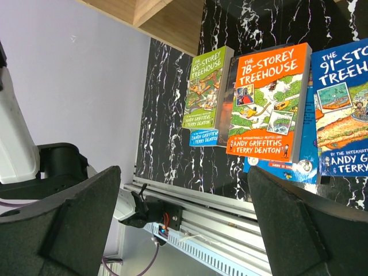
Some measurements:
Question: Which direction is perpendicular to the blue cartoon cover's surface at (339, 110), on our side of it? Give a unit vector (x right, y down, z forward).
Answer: [-0.62, -0.14, -0.77]

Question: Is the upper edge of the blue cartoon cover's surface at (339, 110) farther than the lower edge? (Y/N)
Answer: Y

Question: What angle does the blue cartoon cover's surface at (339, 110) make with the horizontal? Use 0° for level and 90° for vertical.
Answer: 13°

